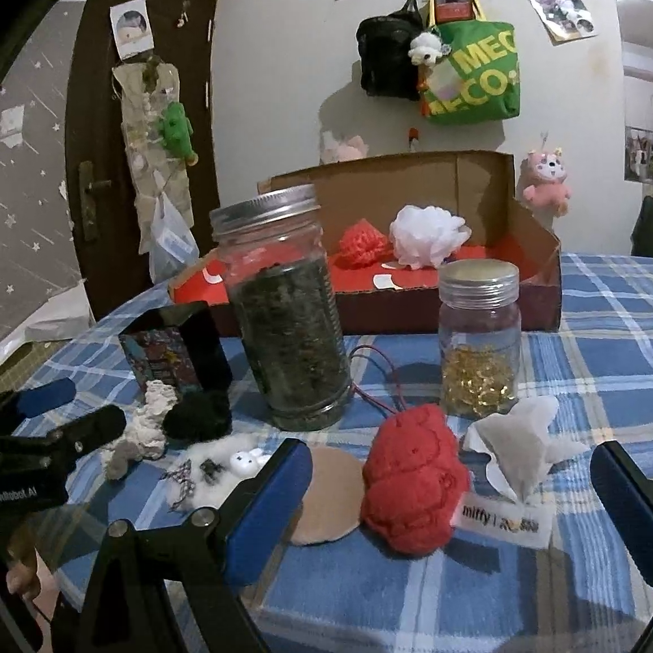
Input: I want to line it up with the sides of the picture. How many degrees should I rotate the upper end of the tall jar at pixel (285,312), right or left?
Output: turn it 12 degrees right
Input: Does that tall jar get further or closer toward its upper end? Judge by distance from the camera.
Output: closer
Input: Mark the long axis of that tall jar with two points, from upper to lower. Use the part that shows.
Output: (266,191) and (317,430)
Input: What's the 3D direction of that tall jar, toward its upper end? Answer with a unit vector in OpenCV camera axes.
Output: [-0.17, -0.90, -0.40]
